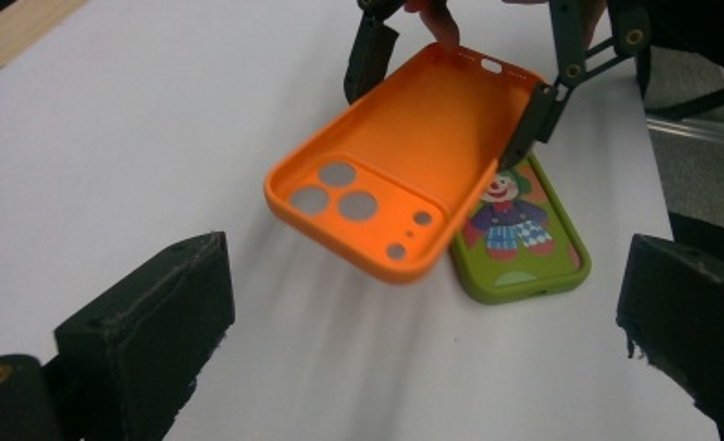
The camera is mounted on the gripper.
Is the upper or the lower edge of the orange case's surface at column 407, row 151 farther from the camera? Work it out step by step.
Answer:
Normal (right, down, forward): [0.02, -0.60, -0.80]
Result: Upper
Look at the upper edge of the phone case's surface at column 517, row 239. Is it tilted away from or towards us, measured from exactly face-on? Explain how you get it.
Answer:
Normal (right, down, forward): [-0.01, -0.56, -0.83]
Result: Away
